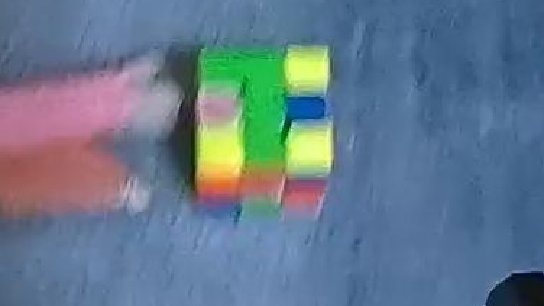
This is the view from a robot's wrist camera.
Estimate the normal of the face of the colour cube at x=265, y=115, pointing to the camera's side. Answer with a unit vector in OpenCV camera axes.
(0.07, -0.37, -0.93)
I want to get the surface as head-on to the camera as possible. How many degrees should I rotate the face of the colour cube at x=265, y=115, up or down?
turn it 24 degrees down
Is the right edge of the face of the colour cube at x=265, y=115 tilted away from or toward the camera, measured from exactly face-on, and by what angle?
4 degrees away
